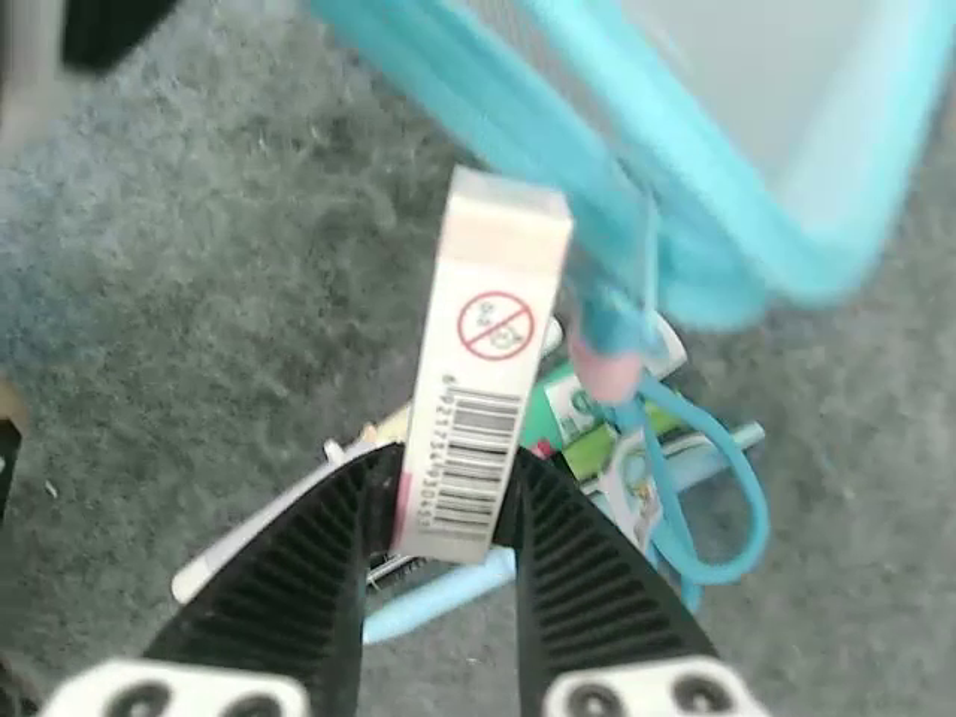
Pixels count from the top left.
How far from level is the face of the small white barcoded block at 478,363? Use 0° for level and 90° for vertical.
21 degrees
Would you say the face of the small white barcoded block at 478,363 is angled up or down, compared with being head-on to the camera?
down
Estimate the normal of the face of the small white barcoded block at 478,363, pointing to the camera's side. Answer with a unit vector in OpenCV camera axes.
(0.02, 0.50, -0.87)
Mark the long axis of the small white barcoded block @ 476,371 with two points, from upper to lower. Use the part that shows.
520,181 and 430,563
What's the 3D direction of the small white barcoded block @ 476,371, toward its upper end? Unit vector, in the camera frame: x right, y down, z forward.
(0.20, -0.85, -0.48)
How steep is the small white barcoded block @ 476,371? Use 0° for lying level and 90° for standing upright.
20 degrees
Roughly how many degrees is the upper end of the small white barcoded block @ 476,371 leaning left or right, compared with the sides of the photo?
right by 13 degrees
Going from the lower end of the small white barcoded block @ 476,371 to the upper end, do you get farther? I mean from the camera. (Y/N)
N
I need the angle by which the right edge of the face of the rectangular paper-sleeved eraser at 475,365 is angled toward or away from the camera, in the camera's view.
away by 1 degree
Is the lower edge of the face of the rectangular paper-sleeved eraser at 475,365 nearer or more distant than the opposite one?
more distant
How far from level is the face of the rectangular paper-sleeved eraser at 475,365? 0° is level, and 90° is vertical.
21 degrees
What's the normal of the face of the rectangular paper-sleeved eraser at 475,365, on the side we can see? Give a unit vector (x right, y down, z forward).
(0.01, 0.50, -0.87)
